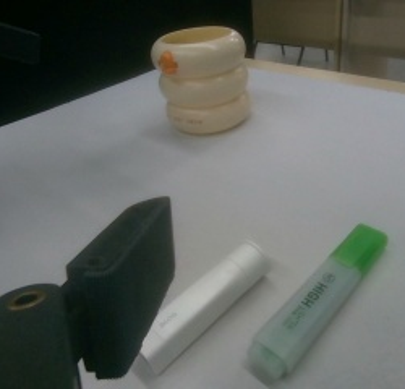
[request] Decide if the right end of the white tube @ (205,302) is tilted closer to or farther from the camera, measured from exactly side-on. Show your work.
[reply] Ends: right (259,252); left (143,358)
Axis, left to right (right, down, forward): (0.75, -0.54, 0.38)
Result: farther
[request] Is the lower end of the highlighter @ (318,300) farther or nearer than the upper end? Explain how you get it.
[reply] Ends: lower (256,376); upper (377,228)
Axis, upper to lower (right, down, forward): (-0.73, 0.49, -0.48)
Result: nearer
